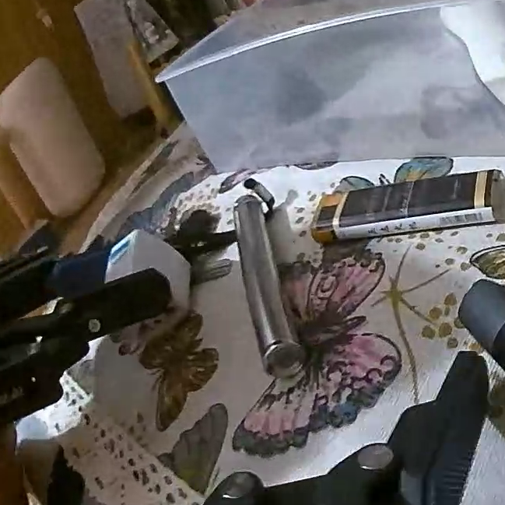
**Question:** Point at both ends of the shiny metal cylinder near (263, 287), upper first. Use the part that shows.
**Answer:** (246, 194) and (287, 378)

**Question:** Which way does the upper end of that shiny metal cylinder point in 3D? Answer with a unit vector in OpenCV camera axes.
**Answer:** [-0.12, -0.58, 0.81]

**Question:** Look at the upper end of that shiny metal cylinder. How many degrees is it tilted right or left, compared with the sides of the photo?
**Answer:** left by 13 deg

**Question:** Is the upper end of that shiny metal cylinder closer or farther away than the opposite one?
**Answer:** farther away

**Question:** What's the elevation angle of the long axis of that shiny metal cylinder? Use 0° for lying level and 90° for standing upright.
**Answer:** 2 deg

